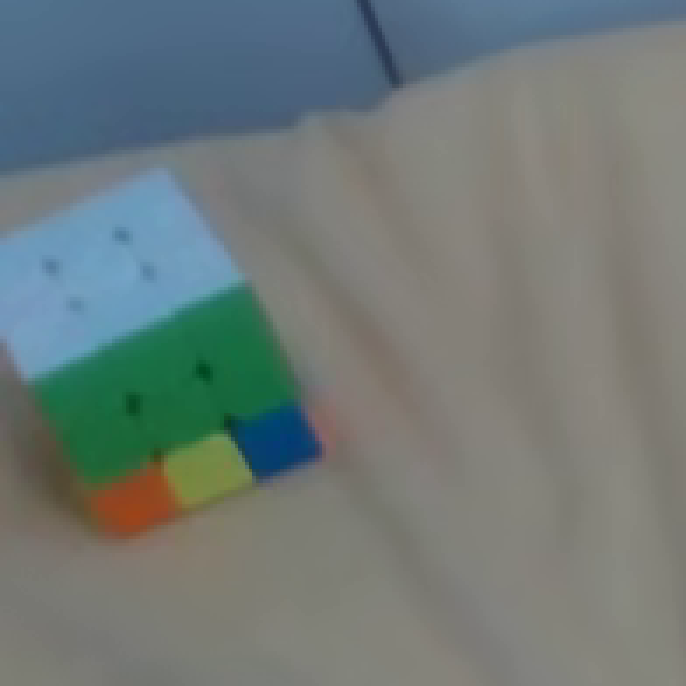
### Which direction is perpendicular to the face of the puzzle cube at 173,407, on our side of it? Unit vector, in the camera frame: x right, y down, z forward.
x=0.27, y=0.49, z=-0.83

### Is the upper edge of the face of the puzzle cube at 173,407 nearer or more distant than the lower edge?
Nearer

